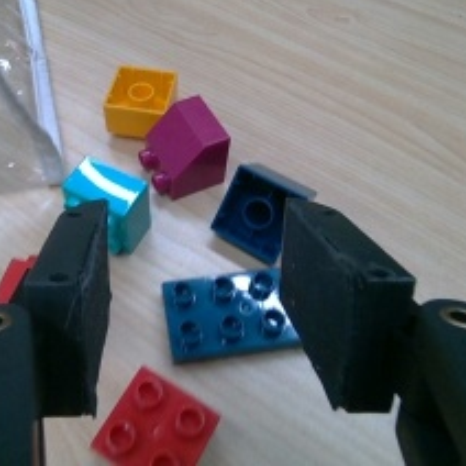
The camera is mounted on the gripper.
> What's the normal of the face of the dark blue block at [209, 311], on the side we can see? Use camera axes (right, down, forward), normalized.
x=0.12, y=-0.48, z=-0.87
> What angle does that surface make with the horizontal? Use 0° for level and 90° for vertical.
3 degrees
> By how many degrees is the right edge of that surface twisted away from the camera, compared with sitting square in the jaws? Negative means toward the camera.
-2
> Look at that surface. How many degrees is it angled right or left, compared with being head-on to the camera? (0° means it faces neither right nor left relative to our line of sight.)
5 degrees right
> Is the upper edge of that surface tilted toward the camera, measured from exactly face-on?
no
